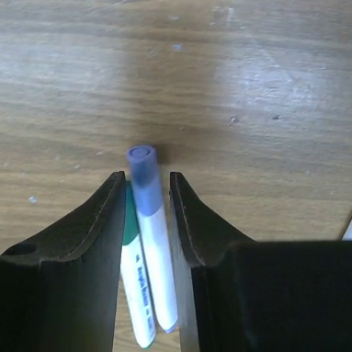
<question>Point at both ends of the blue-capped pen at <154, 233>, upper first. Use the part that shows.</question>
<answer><140, 145> and <169, 332></answer>
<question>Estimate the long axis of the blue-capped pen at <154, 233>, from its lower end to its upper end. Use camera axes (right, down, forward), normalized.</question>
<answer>[-0.08, -0.81, -0.58]</answer>
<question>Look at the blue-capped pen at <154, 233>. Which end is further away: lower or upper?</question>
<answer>The lower end</answer>
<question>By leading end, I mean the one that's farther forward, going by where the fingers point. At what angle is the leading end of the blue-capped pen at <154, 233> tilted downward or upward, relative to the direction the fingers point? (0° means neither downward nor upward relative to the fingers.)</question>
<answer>69° upward</answer>
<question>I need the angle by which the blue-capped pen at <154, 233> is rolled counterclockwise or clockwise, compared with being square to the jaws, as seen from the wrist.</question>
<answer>6° counterclockwise</answer>
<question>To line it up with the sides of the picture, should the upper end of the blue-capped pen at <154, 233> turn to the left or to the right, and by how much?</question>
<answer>Turn it 9° to the right</answer>
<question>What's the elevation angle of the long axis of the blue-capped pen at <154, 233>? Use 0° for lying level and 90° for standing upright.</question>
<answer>1°</answer>
